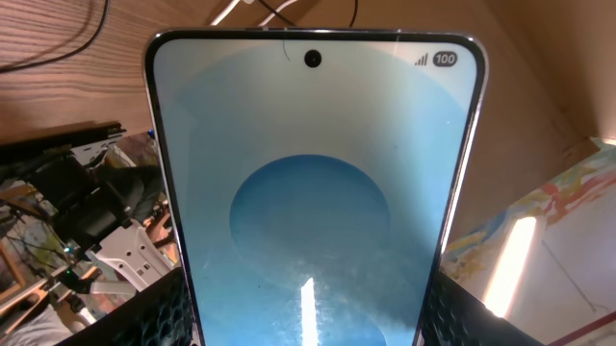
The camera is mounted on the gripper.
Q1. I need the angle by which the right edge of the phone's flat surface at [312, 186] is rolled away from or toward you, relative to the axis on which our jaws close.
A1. 0 degrees

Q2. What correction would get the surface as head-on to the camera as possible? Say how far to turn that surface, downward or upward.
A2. turn it 24 degrees upward

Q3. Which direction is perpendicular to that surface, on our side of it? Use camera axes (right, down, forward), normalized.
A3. (-0.01, 0.37, -0.93)

